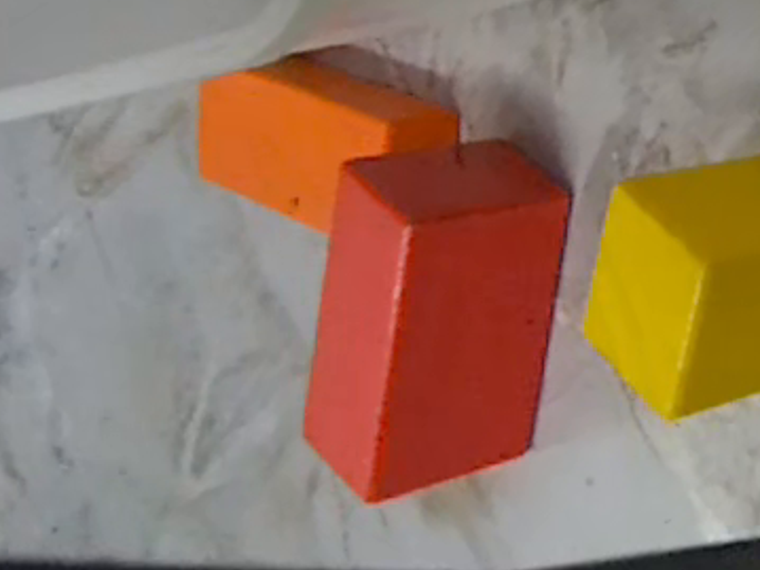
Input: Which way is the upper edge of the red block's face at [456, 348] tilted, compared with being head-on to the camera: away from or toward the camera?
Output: Toward.
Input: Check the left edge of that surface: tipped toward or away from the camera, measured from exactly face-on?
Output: Toward.
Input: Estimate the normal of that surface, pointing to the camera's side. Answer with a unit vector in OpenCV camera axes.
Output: (0.37, 0.45, -0.81)
